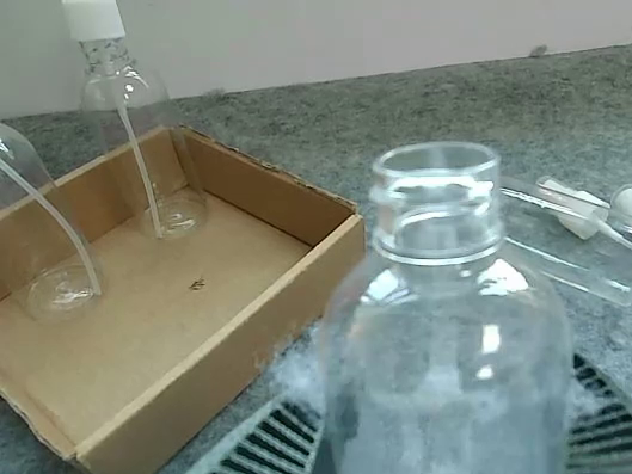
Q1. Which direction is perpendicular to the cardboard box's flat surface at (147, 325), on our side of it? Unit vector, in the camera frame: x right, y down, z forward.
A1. [-0.11, -0.74, -0.66]

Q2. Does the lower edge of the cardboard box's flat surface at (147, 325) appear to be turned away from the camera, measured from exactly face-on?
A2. nope

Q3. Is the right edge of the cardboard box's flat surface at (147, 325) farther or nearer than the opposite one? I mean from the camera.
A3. nearer

